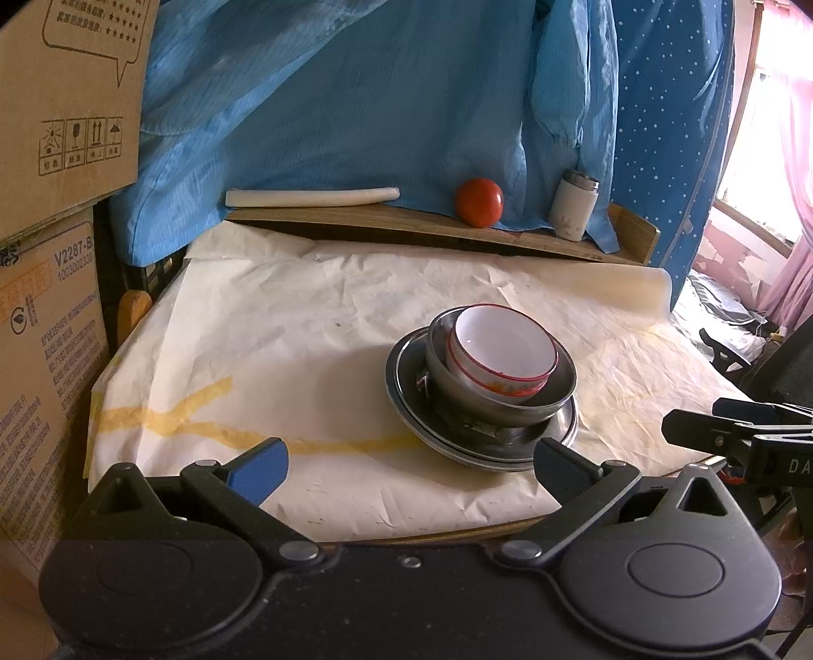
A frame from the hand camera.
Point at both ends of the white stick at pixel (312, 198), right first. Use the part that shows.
(399, 199) and (225, 202)

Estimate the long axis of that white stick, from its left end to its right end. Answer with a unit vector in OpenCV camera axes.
(0.90, -0.11, 0.43)

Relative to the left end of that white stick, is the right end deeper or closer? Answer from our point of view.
Deeper.

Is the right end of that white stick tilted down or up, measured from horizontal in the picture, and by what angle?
Up by 1°.

